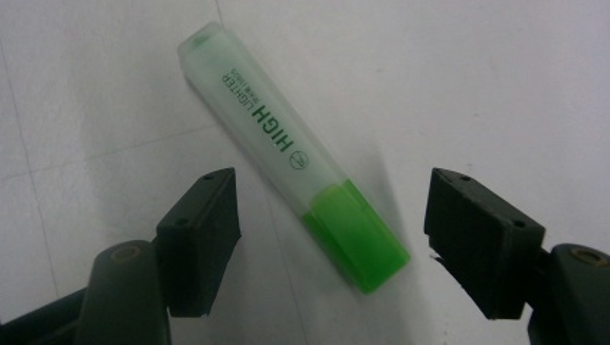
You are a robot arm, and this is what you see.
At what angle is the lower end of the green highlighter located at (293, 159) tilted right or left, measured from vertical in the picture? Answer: Right by 38 deg
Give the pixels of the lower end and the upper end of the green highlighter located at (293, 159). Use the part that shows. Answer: (386, 280) and (195, 33)
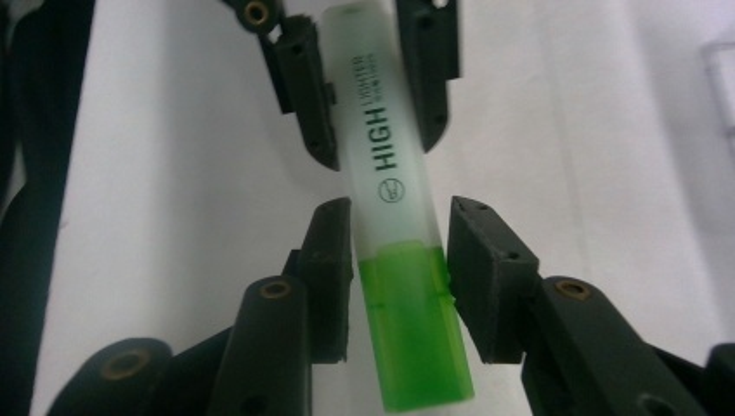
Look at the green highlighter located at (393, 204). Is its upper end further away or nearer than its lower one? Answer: Further away
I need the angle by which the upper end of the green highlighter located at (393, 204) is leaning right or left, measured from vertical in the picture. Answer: Left by 11 deg
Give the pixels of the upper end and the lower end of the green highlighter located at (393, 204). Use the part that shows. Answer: (352, 3) and (433, 406)
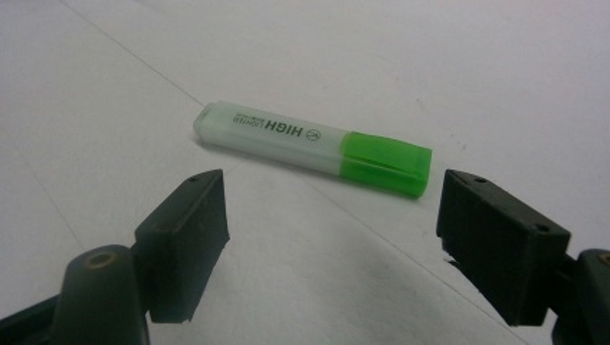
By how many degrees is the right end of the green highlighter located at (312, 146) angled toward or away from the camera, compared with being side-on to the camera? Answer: Toward by 15 deg
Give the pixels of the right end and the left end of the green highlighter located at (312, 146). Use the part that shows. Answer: (429, 175) and (196, 117)
